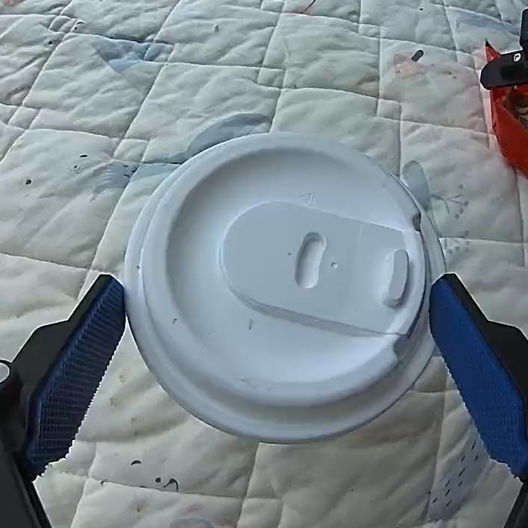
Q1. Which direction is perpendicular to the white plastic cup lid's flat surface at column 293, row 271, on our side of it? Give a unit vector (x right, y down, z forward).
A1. (0.04, -0.32, -0.95)

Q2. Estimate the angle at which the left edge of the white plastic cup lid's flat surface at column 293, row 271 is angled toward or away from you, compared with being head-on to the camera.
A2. 6 degrees toward me.

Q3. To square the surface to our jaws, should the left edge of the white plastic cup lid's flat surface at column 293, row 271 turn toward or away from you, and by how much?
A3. Turn it 3 degrees away from me.

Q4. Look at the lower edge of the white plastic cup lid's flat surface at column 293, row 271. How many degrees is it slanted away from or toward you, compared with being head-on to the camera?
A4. 18 degrees toward me.

